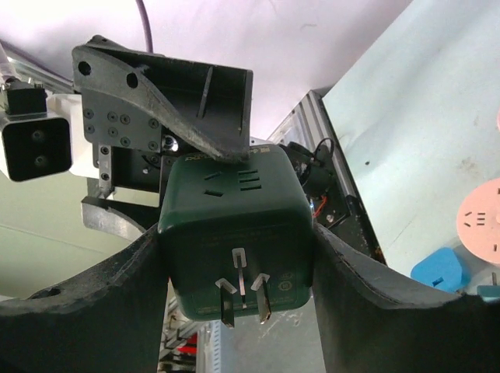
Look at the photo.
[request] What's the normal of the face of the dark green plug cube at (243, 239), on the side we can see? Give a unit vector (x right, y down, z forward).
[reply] x=0.11, y=0.44, z=-0.89
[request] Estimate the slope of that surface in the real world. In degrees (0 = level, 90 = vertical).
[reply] 81 degrees.
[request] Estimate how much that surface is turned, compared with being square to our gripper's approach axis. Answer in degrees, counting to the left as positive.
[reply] -6
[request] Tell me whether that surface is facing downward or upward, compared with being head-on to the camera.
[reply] Downward.
